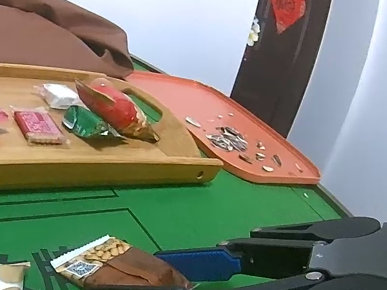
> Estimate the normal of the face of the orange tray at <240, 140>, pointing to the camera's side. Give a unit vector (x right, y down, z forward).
[0.35, -0.87, -0.34]
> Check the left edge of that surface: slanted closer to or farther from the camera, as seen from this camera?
closer
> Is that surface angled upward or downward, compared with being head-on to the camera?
up
